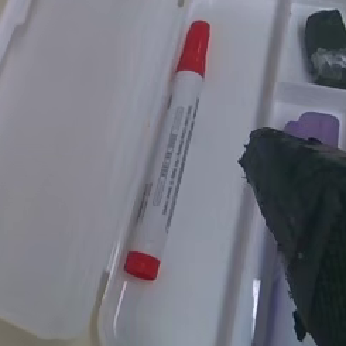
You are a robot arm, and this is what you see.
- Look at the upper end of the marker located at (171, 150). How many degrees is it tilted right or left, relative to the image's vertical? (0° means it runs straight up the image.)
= right by 14 degrees
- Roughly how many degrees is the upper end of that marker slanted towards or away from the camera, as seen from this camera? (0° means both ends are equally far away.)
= away by 24 degrees
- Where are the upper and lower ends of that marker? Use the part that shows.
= (202, 21) and (140, 278)
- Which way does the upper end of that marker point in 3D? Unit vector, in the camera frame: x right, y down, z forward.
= [0.22, -0.91, 0.36]
